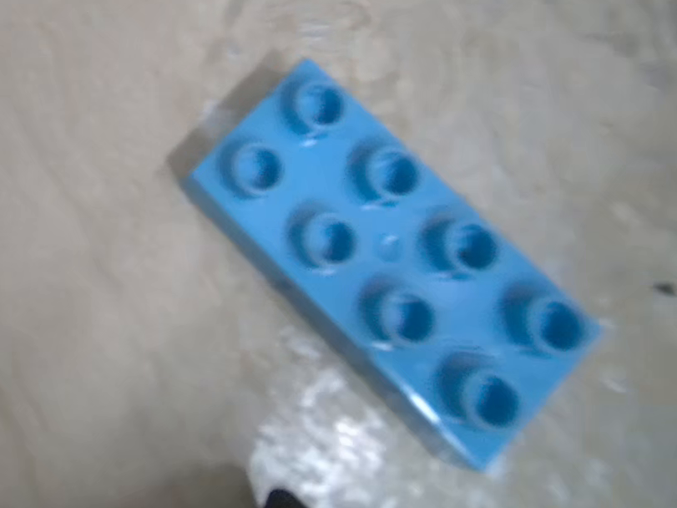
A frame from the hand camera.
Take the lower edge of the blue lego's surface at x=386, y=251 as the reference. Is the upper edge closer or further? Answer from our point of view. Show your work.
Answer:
Normal (right, down, forward): x=0.45, y=-0.13, z=-0.88
Result: further
